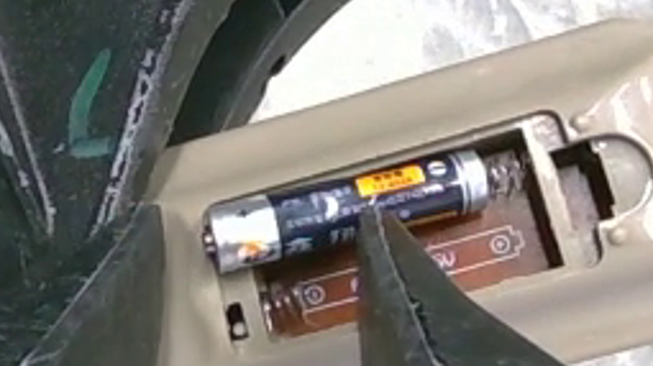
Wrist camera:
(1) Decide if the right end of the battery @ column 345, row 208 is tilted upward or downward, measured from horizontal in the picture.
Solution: Up.
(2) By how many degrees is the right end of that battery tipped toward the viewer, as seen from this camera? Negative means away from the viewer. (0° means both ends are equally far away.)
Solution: 0
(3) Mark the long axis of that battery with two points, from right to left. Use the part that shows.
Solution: column 488, row 169 and column 204, row 247
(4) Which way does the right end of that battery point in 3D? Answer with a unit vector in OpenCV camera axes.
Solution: (0.96, -0.26, 0.00)
